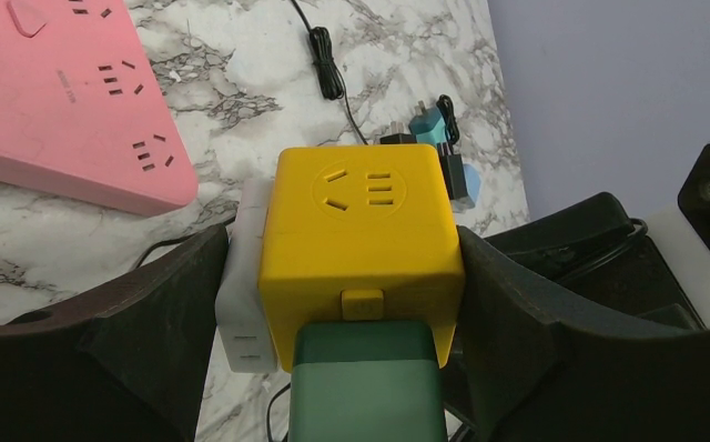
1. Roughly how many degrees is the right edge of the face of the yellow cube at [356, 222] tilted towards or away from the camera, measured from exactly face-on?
1 degree towards
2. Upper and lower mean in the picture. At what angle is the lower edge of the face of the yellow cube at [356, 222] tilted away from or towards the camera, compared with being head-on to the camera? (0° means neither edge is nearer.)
42 degrees towards
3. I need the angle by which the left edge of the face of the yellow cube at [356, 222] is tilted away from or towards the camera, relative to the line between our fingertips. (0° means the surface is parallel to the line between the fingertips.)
1 degree away
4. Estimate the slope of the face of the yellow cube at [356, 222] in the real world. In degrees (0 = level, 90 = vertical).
59 degrees
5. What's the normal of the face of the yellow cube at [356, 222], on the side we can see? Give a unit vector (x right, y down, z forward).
[-0.02, -0.67, -0.74]
